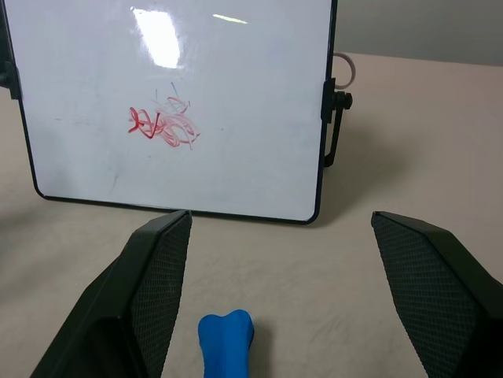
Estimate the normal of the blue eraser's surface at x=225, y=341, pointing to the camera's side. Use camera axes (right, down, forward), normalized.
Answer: [-0.17, -0.71, -0.68]
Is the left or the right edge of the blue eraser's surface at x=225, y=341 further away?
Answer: Left.
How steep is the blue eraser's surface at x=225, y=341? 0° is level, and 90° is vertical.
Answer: 7 degrees.
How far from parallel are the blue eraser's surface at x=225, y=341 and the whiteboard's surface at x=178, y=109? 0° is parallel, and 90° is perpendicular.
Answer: 61 degrees.
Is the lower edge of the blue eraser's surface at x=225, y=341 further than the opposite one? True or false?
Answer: False.
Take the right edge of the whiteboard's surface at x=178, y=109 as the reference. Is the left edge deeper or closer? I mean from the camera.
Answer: Deeper.
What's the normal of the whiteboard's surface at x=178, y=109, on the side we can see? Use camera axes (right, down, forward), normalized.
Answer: [-0.18, 0.27, -0.95]
